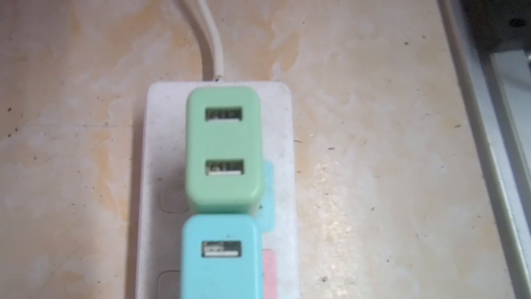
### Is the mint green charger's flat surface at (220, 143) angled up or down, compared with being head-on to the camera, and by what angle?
up by 30 degrees

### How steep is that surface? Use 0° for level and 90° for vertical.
2 degrees

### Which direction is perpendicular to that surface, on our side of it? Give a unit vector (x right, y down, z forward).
[0.13, -0.49, -0.86]

